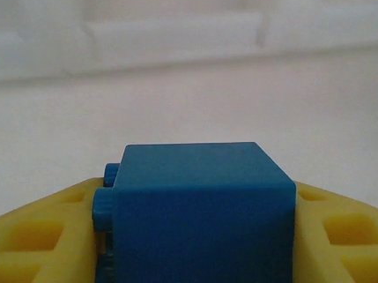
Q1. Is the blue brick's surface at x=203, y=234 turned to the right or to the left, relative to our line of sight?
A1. right

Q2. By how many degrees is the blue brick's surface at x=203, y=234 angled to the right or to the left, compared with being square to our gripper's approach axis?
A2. right by 7°

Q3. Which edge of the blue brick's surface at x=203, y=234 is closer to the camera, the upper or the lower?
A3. upper

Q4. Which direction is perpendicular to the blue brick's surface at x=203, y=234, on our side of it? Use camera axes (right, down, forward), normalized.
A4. (0.11, 0.35, -0.93)

